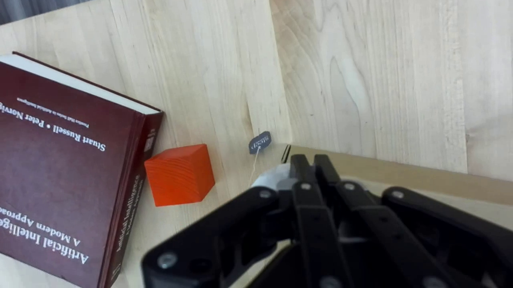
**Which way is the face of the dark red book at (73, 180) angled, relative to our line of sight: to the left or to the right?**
left

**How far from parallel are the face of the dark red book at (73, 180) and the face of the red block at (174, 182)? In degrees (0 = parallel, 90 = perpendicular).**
3°

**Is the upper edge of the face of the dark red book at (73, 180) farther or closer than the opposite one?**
closer

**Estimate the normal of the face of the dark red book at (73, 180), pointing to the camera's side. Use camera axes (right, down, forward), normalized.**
[-0.17, 0.21, -0.96]

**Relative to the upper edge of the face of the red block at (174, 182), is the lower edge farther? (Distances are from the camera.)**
yes

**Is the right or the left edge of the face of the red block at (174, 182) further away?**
left

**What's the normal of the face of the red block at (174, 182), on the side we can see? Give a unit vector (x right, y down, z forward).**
[-0.12, 0.22, -0.97]

